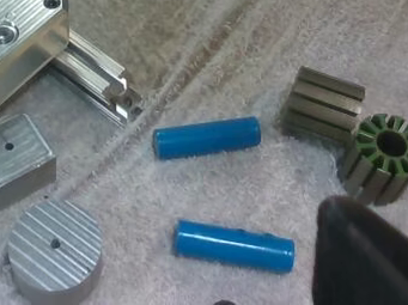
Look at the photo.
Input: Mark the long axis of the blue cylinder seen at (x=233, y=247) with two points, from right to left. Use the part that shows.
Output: (x=293, y=258) and (x=174, y=236)
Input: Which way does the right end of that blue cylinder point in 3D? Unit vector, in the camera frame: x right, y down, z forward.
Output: [0.99, 0.15, 0.06]
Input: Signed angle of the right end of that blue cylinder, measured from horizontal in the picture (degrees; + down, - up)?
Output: 10
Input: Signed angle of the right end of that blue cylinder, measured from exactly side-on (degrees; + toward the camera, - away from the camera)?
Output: -6
